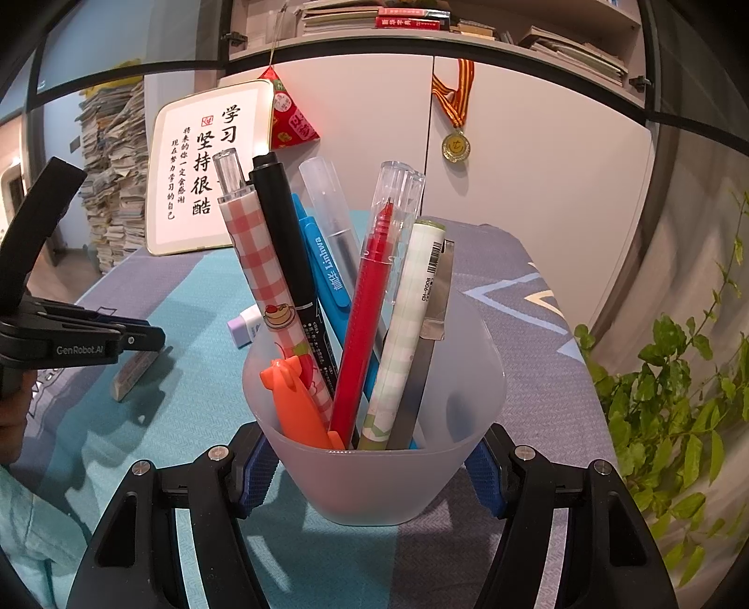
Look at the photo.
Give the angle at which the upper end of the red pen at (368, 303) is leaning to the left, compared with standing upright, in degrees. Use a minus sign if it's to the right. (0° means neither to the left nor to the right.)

-13

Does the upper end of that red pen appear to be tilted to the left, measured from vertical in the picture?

no

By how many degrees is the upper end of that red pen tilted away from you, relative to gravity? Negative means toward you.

29

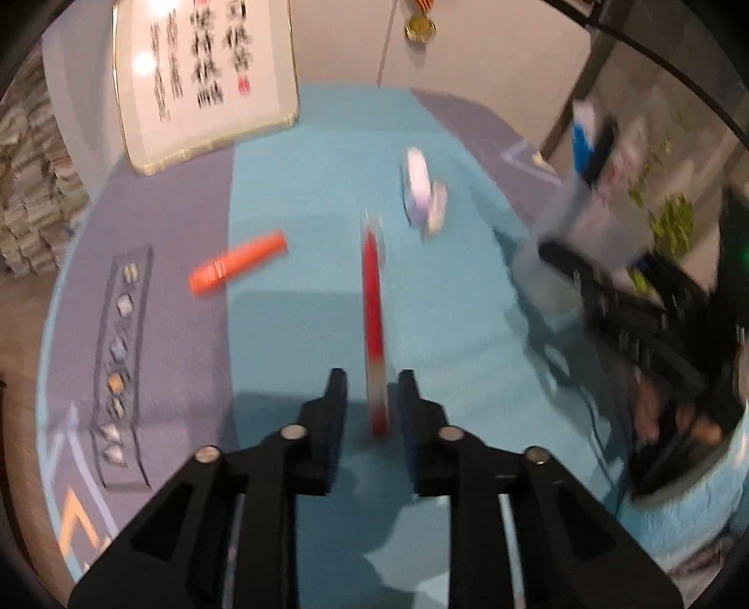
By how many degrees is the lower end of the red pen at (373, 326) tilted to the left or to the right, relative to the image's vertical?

to the right by 3 degrees

